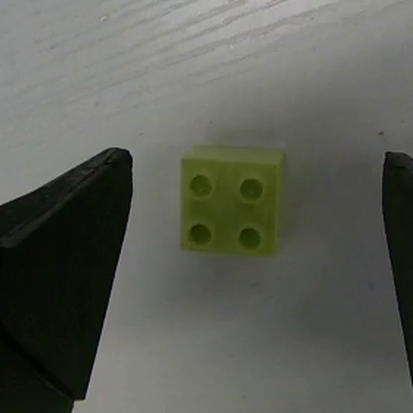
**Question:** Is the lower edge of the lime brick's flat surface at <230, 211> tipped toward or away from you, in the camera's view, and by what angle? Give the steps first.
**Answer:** Normal (right, down, forward): x=-0.24, y=0.28, z=-0.93
Result: 17° away from me

